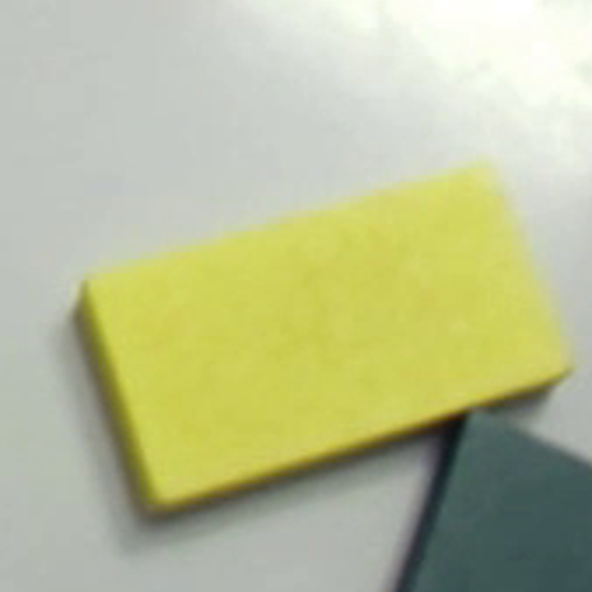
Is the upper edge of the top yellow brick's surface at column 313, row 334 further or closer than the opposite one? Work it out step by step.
Normal (right, down, forward): [0.23, -0.32, -0.92]
Result: further
